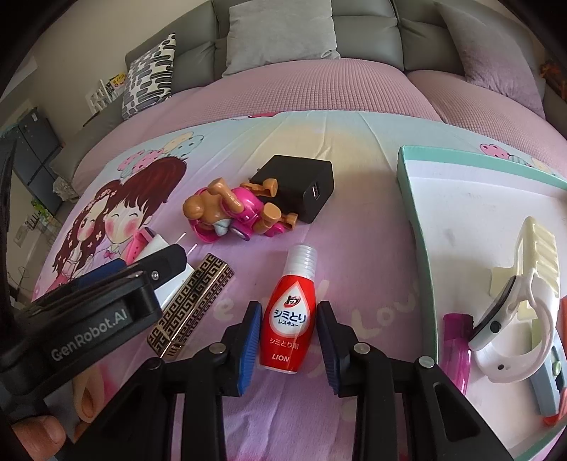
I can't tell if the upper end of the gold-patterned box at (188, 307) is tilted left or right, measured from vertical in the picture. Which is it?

Right.

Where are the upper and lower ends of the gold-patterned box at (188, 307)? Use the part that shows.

(222, 260) and (156, 354)

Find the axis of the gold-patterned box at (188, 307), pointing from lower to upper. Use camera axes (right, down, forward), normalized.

[0.53, -0.73, 0.44]

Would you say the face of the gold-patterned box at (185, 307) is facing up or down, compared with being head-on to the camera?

Up.

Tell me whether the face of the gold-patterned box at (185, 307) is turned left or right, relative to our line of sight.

Left.

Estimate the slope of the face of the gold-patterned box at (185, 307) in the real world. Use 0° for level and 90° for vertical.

3 degrees.

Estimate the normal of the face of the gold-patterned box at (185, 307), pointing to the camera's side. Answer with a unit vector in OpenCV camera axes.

[-0.21, -0.62, -0.76]

